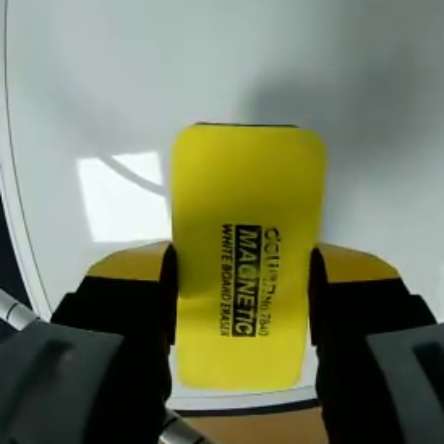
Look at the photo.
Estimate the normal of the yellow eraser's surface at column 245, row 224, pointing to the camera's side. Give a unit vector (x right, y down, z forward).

[-0.04, 0.21, -0.98]

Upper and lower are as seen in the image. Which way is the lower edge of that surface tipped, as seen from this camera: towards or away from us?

away from us

